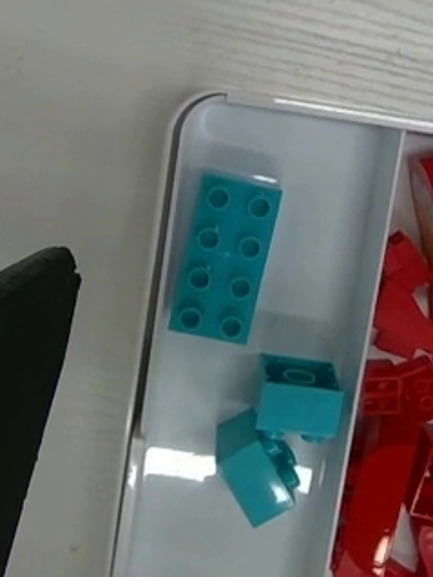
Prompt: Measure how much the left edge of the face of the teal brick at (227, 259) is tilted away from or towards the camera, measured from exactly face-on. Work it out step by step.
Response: Normal (right, down, forward): x=-0.01, y=0.26, z=-0.97
Result: 0 degrees

